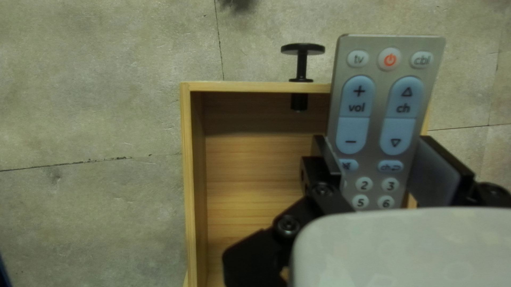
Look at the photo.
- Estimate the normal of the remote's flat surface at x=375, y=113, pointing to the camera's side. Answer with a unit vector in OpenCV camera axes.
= x=-0.03, y=0.42, z=-0.91
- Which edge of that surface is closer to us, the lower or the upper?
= upper
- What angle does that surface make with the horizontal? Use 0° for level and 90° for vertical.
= 10°
